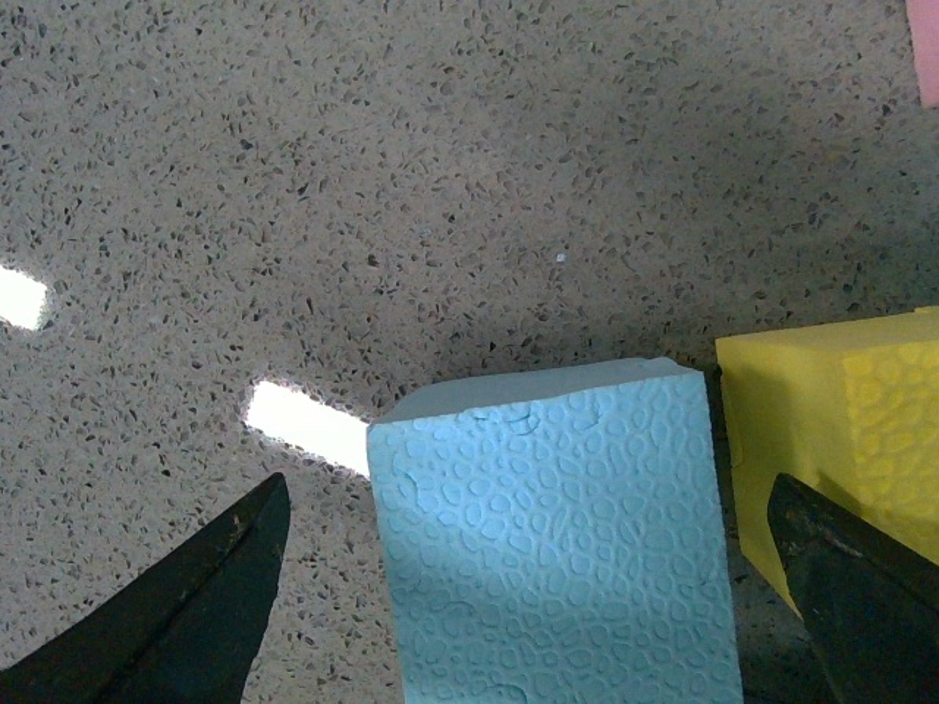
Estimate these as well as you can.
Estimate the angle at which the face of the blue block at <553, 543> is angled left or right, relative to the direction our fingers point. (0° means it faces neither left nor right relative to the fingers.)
7 deg left.
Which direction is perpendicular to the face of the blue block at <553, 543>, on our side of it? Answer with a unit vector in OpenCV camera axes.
(-0.10, 0.04, -0.99)
